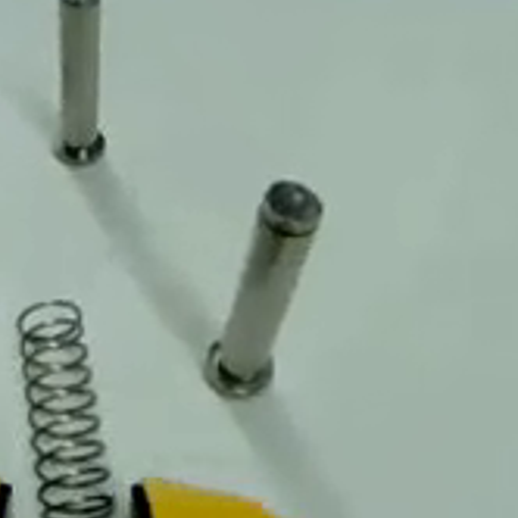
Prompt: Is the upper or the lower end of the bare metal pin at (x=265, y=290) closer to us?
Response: upper

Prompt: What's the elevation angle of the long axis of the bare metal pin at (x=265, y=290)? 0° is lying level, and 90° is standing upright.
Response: 90°

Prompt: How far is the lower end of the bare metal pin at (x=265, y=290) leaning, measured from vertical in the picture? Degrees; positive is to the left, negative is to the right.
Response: 18

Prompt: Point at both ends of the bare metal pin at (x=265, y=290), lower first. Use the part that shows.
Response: (x=228, y=395) and (x=298, y=184)

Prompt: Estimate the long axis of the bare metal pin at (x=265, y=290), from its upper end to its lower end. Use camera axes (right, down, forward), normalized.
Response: x=-0.19, y=0.64, z=0.74

